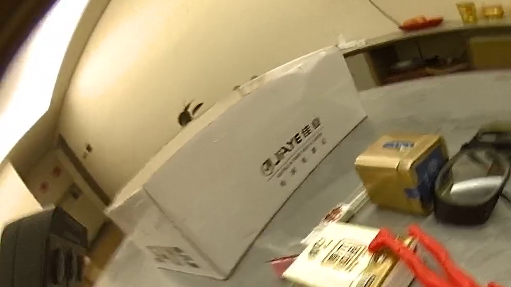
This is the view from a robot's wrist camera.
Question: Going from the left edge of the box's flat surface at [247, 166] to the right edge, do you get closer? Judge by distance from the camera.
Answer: No

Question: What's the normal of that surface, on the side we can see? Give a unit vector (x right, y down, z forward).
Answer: x=0.60, y=-0.14, z=-0.79

